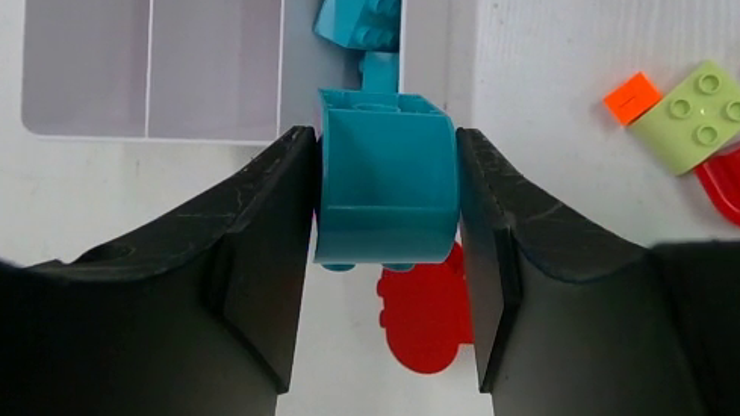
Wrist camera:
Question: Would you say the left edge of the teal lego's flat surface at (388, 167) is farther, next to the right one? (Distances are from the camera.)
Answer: no

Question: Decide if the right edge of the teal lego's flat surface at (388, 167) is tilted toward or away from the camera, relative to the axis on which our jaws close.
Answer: away from the camera

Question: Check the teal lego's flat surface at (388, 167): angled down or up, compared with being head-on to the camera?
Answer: up

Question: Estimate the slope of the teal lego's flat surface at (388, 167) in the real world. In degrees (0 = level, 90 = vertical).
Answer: 42°

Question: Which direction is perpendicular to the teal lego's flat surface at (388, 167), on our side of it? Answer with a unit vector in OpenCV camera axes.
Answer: (0.15, -0.28, -0.95)

